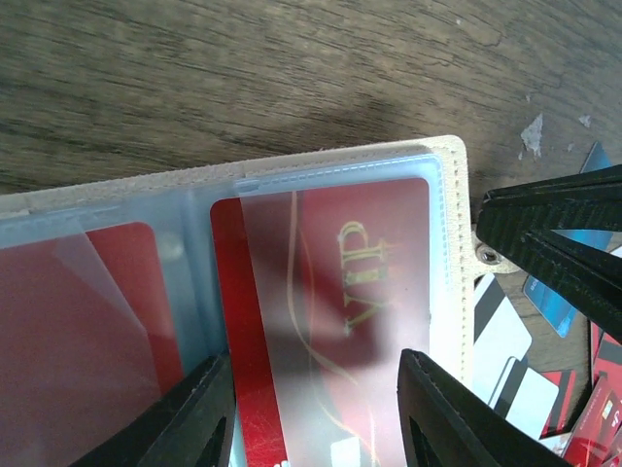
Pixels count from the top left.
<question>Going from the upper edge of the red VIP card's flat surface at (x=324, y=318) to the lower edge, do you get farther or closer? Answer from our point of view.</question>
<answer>Farther</answer>
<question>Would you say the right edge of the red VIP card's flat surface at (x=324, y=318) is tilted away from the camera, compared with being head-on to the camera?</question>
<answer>Yes</answer>
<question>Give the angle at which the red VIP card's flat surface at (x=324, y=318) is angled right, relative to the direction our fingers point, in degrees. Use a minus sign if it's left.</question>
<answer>19</answer>
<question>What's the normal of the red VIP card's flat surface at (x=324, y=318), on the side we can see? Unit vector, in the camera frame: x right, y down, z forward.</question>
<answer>[0.31, 0.19, -0.93]</answer>
